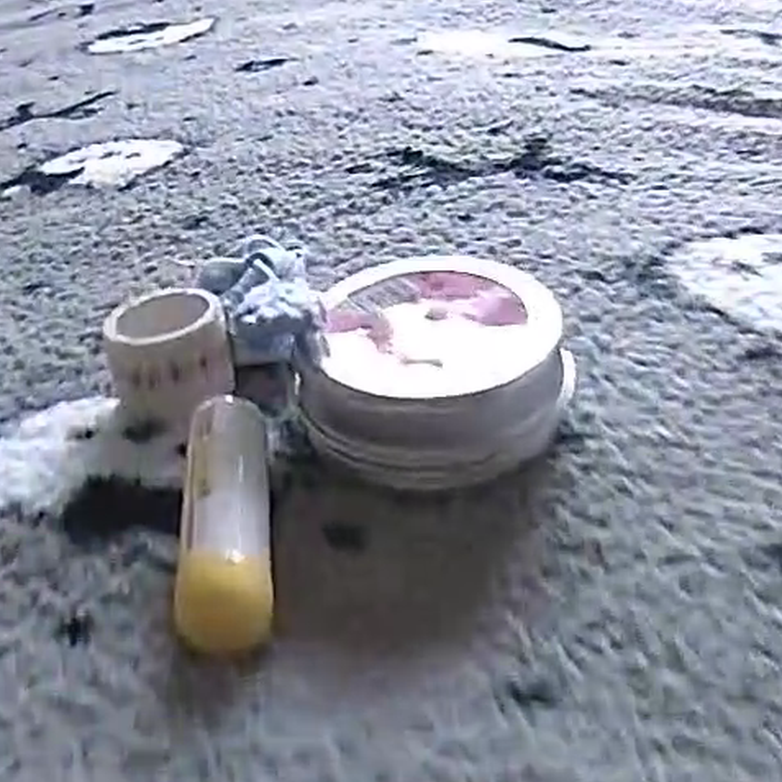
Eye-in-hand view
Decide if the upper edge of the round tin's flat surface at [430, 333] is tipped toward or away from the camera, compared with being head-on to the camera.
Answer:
away
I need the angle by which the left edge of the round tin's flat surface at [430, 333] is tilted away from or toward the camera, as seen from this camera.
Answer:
away by 7°
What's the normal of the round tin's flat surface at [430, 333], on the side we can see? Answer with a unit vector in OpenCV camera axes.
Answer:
x=-0.10, y=-0.79, z=-0.60
